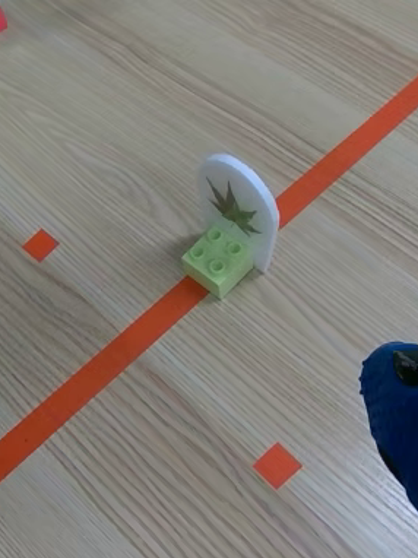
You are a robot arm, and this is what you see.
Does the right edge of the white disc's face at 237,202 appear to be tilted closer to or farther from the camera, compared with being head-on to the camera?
closer to the camera
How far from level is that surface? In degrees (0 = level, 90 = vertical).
88 degrees
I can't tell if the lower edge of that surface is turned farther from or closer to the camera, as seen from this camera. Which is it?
farther from the camera
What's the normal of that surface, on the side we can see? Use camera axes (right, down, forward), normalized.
x=-0.64, y=0.69, z=-0.34
